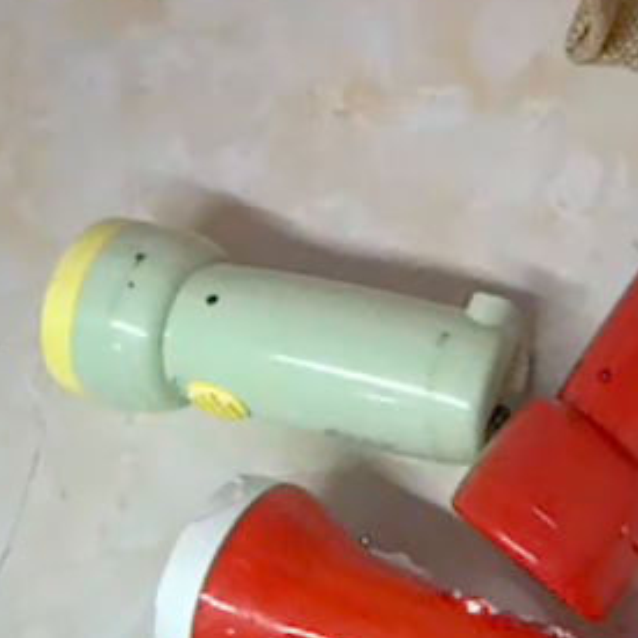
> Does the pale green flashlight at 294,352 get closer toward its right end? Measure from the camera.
Yes.
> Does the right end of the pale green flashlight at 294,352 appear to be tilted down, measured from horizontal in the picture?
Yes.
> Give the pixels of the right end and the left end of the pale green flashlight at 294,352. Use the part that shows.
523,403 and 46,297
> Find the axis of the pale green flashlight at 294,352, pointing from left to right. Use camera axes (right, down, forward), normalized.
[0.88, 0.19, -0.43]
